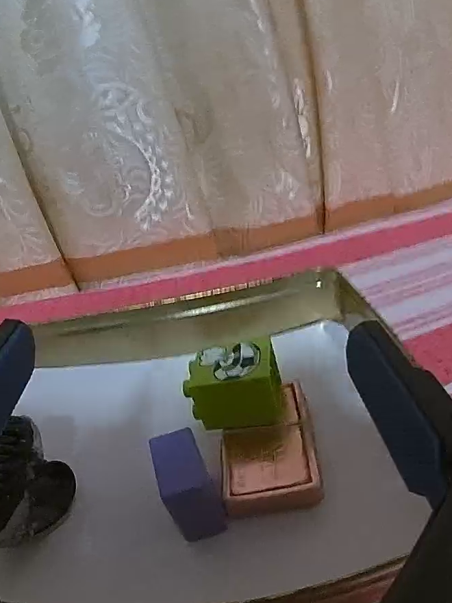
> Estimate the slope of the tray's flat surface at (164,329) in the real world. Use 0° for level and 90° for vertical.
80 deg.
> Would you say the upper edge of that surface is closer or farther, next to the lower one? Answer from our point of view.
Closer.
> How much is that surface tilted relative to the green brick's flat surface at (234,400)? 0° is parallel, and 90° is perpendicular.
10 deg.
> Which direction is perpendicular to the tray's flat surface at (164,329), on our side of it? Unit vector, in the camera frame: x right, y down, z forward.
[0.08, 0.36, -0.93]
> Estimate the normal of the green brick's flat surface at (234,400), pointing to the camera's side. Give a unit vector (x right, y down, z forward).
[-0.08, 0.43, -0.90]
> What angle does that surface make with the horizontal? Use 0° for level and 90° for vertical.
83 deg.
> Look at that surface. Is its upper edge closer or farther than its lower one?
Closer.
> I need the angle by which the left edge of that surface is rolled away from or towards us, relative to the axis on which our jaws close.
9 deg away.
